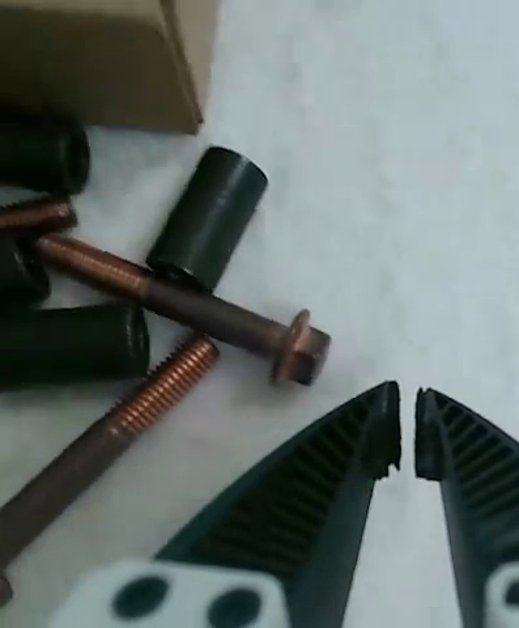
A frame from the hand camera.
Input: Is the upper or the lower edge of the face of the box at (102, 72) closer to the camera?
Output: Upper.
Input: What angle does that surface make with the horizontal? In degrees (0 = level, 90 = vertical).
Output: 87°.
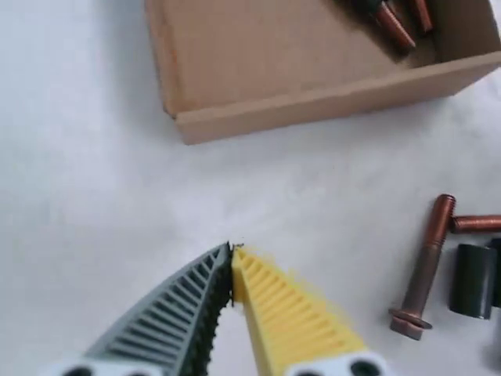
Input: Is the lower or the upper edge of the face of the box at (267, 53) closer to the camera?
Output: Lower.
